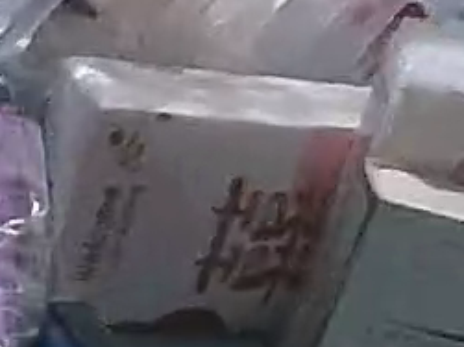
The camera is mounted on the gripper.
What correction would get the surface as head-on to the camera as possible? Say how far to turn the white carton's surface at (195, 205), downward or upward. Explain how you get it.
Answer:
Normal (right, down, forward): [0.27, 0.50, -0.82]
Result: turn it upward by 33°
